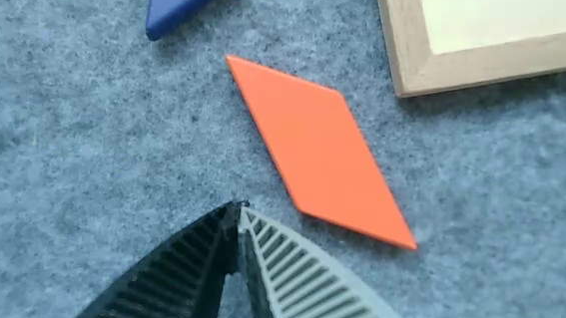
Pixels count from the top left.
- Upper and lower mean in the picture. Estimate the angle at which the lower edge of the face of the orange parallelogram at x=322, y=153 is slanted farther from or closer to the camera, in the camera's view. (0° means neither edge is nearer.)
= 2° closer
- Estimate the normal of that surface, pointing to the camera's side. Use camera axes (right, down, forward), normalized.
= (0.01, -0.02, -1.00)
